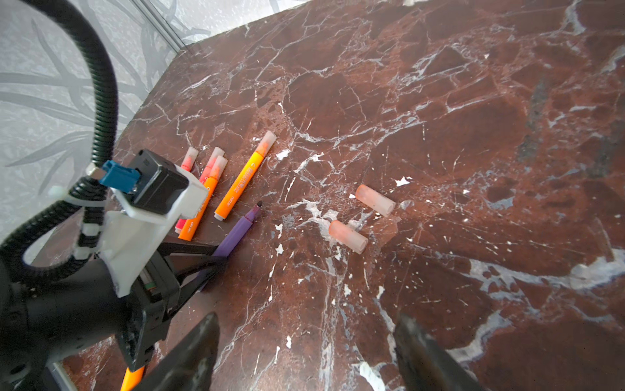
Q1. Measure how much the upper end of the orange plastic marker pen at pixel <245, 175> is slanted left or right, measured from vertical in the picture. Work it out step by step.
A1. Ends: upper <273, 133>; lower <217, 219>
Result: right by 33 degrees

